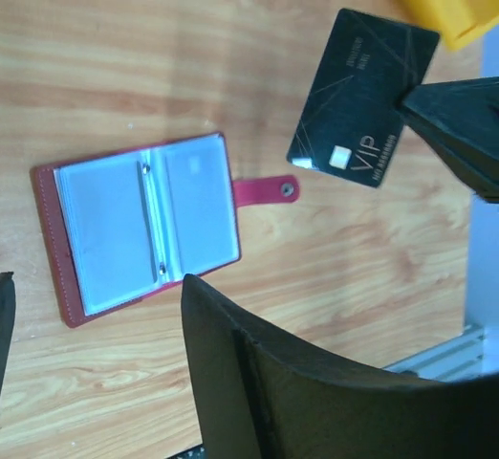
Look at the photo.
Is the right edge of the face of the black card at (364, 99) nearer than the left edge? no
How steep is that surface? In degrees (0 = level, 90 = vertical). 39°
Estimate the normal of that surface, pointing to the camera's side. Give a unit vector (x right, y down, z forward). [0.16, 0.09, -0.98]
